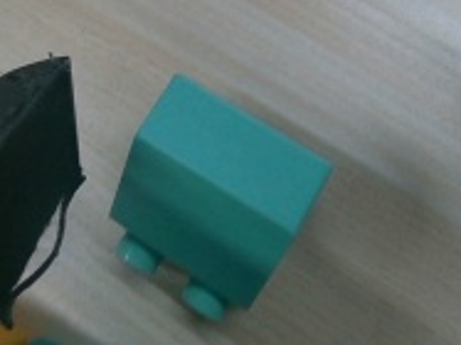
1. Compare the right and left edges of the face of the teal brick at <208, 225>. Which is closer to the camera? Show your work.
Normal (right, down, forward): [-0.38, 0.50, -0.78]
Result: right
